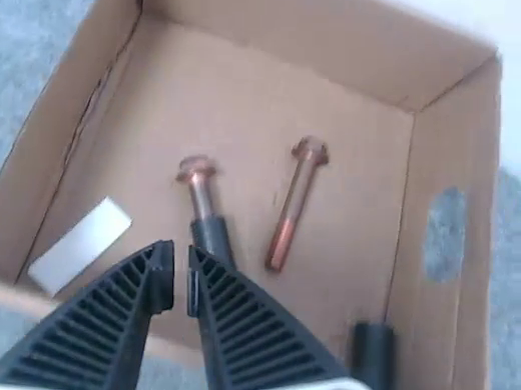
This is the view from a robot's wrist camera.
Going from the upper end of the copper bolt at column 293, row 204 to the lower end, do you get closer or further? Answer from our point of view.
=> closer
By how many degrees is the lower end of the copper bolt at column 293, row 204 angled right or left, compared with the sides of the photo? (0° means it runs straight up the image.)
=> 19° left
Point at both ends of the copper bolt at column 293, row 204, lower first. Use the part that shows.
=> column 271, row 270 and column 316, row 138
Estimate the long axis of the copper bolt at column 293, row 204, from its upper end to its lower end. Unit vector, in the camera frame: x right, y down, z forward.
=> [-0.33, 0.92, -0.21]
